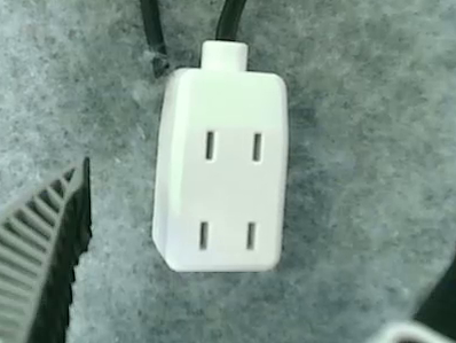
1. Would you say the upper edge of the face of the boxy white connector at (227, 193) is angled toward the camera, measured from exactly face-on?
yes
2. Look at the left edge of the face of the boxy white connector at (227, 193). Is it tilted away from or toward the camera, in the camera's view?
toward
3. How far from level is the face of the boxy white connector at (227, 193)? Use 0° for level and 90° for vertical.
6°
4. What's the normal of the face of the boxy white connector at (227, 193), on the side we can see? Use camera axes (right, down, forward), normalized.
(0.23, 0.21, -0.95)
